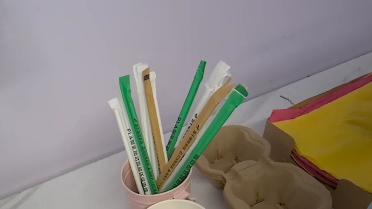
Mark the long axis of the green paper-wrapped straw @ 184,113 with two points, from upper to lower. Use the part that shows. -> 205,61 and 165,158
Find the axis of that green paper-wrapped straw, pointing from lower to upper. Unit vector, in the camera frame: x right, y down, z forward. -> (0.34, -0.92, -0.17)
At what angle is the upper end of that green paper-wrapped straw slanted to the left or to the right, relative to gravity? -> 26° right.
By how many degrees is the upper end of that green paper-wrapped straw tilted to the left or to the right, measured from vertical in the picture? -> 22° right.
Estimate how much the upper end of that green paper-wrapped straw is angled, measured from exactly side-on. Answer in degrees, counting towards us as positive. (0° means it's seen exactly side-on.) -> 11
